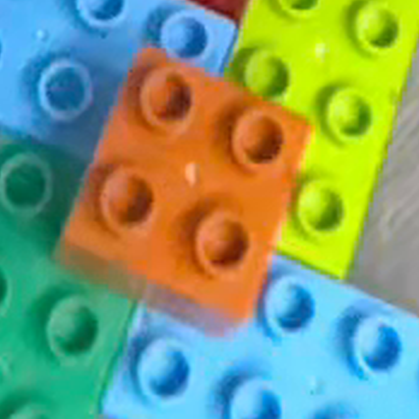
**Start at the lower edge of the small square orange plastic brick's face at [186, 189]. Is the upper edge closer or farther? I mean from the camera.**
farther

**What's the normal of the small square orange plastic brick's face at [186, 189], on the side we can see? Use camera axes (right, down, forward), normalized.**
(0.16, -0.19, -0.97)

